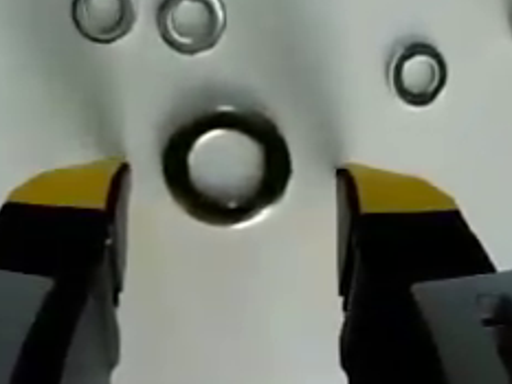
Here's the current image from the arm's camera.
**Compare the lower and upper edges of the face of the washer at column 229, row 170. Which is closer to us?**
Upper.

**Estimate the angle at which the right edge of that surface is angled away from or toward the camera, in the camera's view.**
0°.

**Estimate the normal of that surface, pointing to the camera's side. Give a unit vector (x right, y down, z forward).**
x=0.06, y=0.27, z=-0.96

